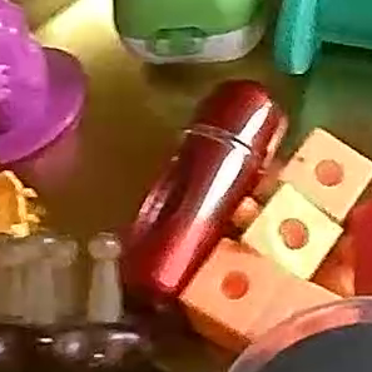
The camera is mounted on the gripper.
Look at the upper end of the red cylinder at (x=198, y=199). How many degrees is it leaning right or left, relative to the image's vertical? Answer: Right by 29 degrees.
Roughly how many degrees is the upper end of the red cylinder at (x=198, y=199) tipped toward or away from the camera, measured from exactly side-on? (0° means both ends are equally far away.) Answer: Away by 27 degrees.
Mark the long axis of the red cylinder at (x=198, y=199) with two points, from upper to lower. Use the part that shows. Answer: (x=262, y=85) and (x=137, y=314)
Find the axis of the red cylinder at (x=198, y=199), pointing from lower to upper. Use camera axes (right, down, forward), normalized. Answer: (0.44, -0.78, 0.44)
